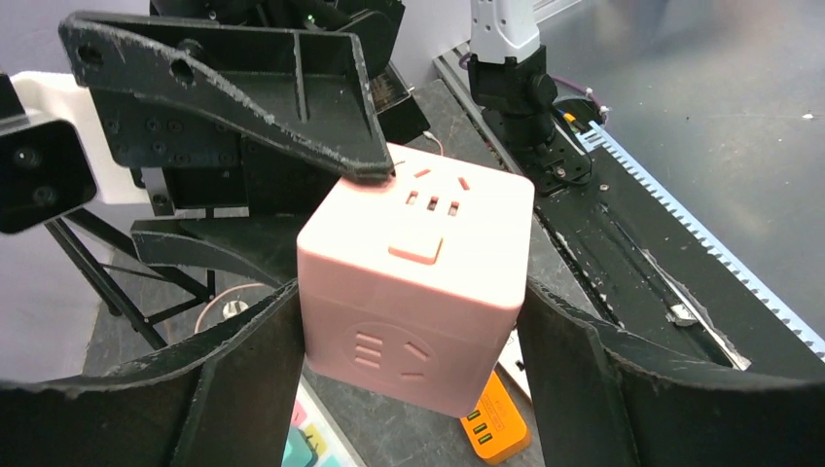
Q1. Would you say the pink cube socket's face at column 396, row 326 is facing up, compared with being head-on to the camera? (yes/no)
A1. no

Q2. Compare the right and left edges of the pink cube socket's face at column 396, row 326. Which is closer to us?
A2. the right edge

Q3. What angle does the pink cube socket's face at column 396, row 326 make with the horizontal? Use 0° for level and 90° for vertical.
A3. 68°

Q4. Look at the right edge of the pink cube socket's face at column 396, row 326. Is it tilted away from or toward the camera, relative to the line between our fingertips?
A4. toward the camera

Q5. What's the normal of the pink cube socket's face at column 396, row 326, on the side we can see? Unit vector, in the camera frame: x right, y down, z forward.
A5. x=-0.26, y=0.55, z=-0.79

